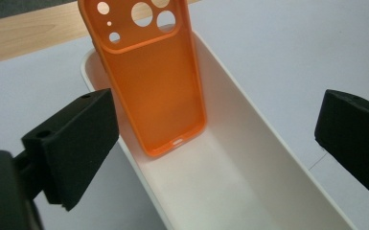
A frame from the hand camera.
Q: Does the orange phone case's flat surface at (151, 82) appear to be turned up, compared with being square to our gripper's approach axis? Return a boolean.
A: false
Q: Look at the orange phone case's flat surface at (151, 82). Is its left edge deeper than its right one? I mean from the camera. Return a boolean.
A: false
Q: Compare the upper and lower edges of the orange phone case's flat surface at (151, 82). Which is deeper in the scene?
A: the lower edge
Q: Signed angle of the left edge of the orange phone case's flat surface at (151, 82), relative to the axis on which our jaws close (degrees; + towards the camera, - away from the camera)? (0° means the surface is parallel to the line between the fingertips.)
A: 31
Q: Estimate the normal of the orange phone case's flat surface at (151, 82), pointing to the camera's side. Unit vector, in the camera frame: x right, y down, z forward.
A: (0.44, 0.45, -0.78)
